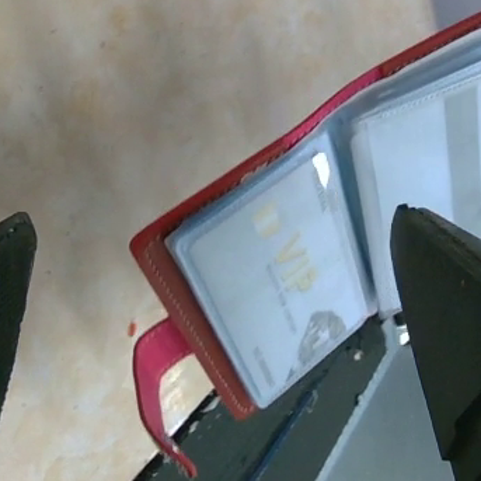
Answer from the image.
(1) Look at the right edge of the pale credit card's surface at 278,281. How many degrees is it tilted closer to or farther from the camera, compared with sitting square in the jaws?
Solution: Farther by 30°
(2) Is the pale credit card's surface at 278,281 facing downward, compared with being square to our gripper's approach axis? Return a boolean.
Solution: False
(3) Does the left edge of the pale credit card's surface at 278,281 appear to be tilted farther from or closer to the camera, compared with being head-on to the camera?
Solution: Closer
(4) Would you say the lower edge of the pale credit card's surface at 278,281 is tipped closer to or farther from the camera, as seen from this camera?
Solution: Farther
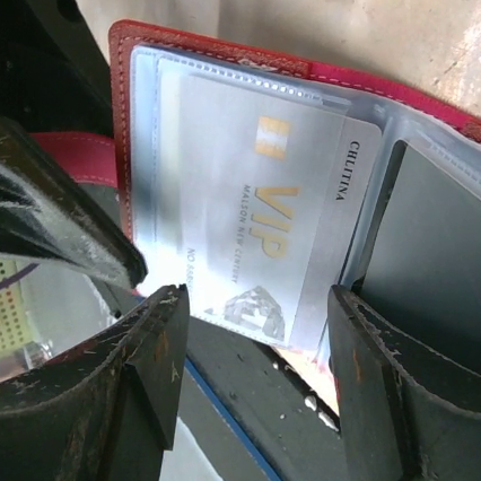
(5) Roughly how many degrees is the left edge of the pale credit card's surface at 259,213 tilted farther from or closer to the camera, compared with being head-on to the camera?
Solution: Farther by 26°
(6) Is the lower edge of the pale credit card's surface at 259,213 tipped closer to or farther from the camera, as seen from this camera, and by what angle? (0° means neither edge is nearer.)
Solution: Farther by 29°
